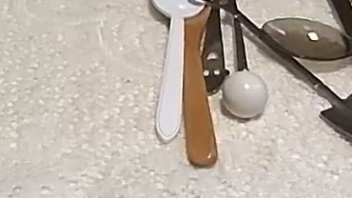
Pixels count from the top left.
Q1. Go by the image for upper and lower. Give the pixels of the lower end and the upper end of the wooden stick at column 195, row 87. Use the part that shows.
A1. column 199, row 166 and column 190, row 9

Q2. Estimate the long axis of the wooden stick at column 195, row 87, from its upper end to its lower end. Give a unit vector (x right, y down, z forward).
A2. [0.02, 0.72, -0.70]

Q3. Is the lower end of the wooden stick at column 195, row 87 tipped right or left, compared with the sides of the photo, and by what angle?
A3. 4° right

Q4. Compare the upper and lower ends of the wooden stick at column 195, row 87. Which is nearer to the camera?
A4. the lower end

